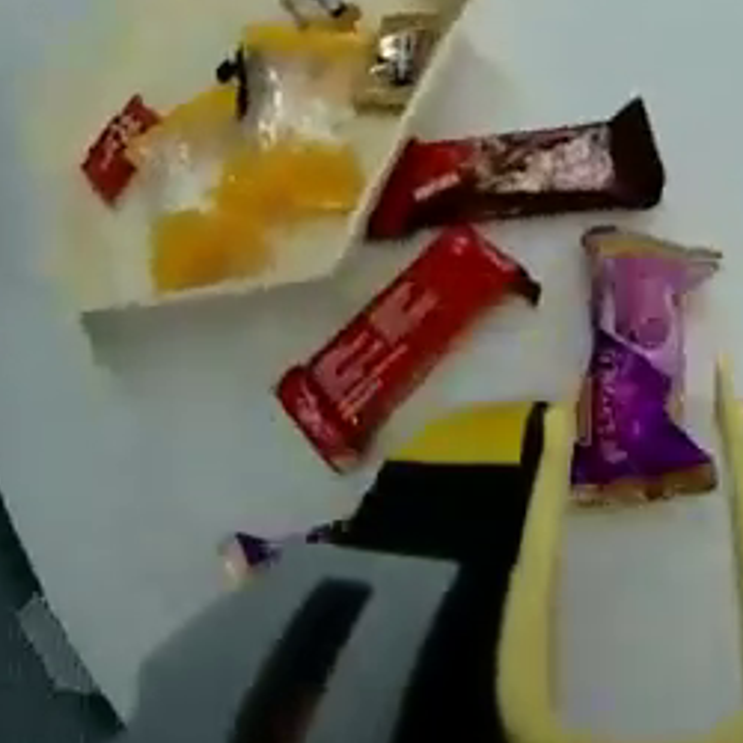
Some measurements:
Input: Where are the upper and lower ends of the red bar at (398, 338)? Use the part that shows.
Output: (496, 239) and (301, 437)
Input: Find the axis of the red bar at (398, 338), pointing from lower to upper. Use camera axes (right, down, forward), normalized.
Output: [0.69, -0.70, -0.17]
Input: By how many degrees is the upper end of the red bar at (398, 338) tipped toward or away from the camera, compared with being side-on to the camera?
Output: Toward the camera by 6 degrees
